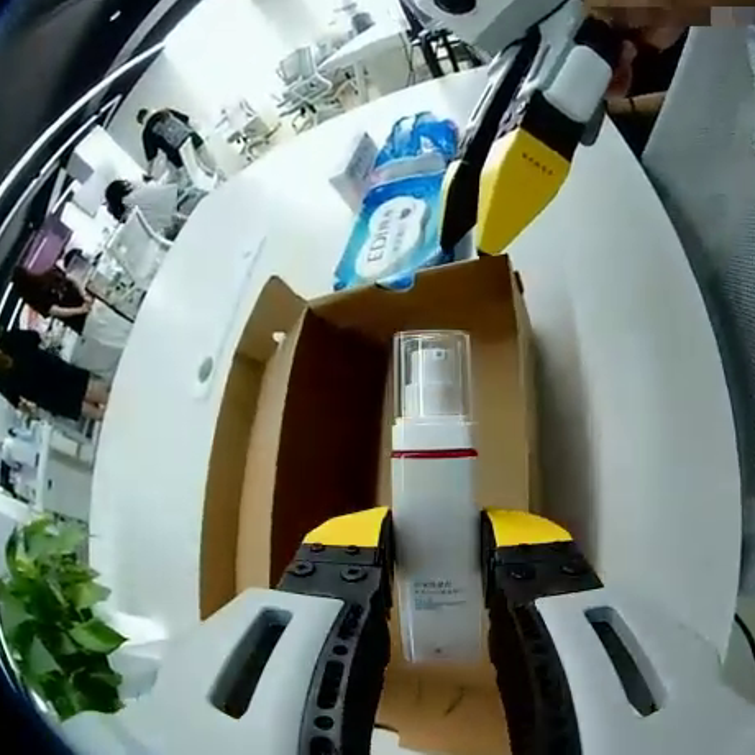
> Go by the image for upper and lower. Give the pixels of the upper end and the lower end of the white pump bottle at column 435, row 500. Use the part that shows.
column 430, row 330 and column 441, row 665
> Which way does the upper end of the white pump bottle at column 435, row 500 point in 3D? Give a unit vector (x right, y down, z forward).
[0.02, -0.96, 0.28]
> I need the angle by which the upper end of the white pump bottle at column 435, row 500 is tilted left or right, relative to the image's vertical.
Left by 2°.
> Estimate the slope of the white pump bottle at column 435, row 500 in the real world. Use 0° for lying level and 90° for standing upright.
6°.
